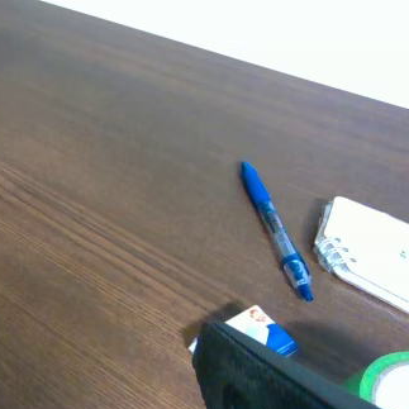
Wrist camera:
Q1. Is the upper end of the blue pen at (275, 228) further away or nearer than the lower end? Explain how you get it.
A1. Ends: upper (242, 162); lower (312, 300)
Axis, lower to upper (right, down, forward): x=-0.23, y=-0.71, z=0.67
Result: Further away

